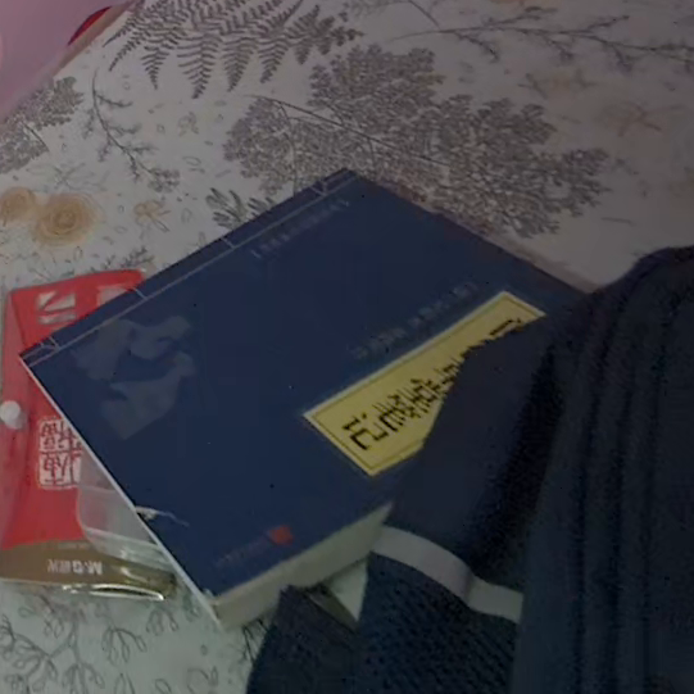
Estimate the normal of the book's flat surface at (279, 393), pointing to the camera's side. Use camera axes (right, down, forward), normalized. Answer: [-0.20, -0.62, -0.76]
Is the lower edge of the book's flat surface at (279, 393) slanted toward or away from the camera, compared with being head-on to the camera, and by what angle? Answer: toward by 38 deg
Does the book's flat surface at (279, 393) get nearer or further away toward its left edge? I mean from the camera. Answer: further away
